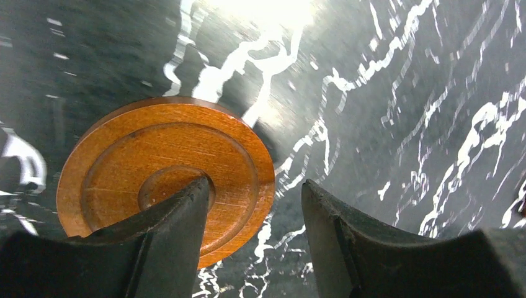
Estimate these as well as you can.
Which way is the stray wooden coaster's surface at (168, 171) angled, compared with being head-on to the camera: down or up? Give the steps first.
Normal (right, down, forward): [0.32, 0.43, -0.85]
Result: Down
